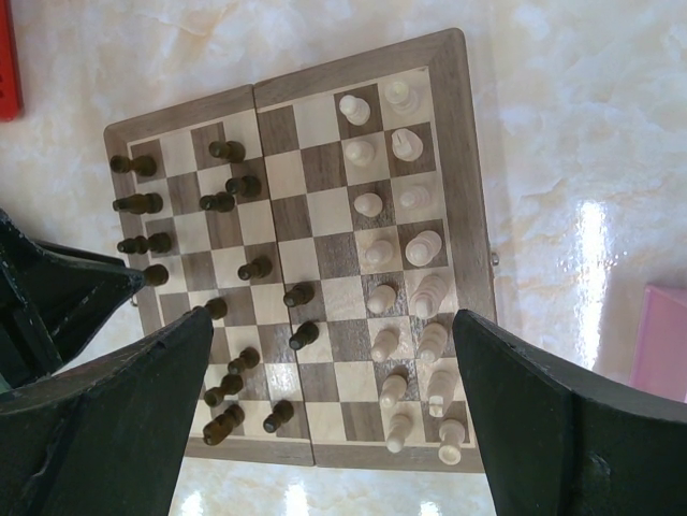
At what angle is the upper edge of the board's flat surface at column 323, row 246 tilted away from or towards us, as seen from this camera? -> 7° towards
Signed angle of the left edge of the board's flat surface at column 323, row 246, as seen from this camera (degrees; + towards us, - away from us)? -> -21
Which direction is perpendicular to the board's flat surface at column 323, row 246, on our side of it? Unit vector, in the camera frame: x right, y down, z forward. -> [-0.31, 0.14, -0.94]
